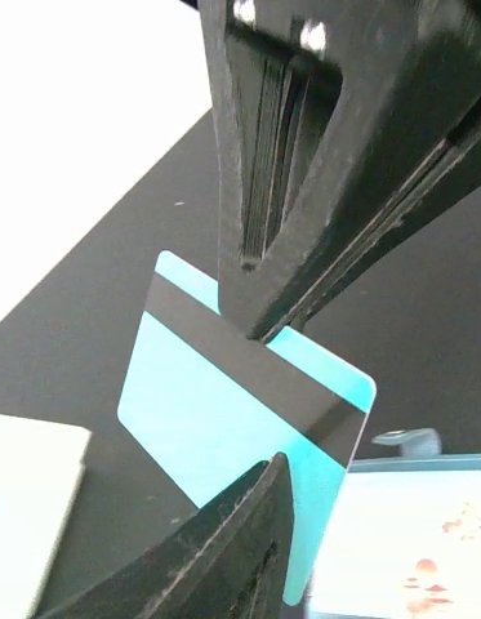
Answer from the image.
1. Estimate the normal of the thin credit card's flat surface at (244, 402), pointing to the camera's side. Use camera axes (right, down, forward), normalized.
(-0.79, -0.07, -0.61)
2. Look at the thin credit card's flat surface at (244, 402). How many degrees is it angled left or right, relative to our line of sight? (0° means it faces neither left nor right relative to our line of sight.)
left by 52 degrees
